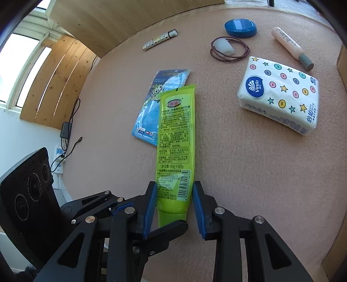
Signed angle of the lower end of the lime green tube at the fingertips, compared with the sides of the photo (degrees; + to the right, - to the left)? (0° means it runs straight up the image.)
-2
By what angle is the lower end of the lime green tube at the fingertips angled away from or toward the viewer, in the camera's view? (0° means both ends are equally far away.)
toward by 11°
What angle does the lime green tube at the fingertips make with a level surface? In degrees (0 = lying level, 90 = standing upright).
1°
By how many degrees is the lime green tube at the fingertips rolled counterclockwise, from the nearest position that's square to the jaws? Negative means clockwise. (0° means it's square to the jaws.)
-2
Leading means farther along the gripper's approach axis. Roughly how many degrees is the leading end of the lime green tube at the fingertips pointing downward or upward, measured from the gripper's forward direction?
up by 65°
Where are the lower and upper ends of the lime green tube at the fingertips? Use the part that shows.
[172, 227] and [178, 83]
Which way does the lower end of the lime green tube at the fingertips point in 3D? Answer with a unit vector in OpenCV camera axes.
x=-0.04, y=0.97, z=-0.25
